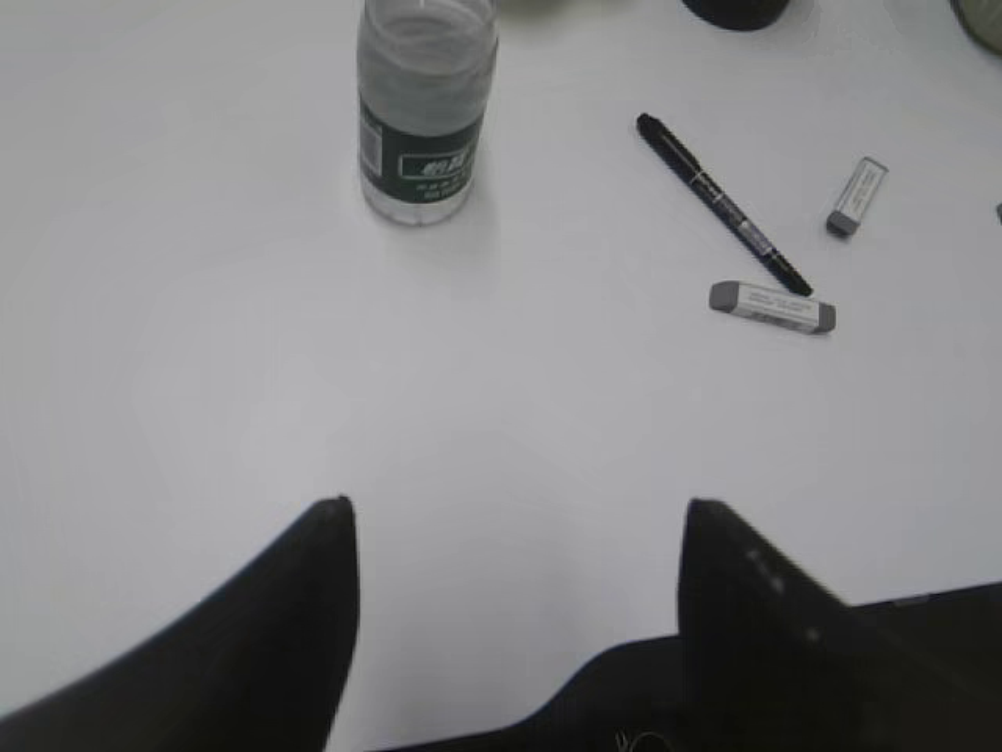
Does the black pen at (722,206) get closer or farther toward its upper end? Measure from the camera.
Farther.

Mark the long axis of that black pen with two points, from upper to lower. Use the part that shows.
(640,116) and (807,297)

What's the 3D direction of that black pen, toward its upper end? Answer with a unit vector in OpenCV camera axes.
(-0.61, -0.77, 0.18)

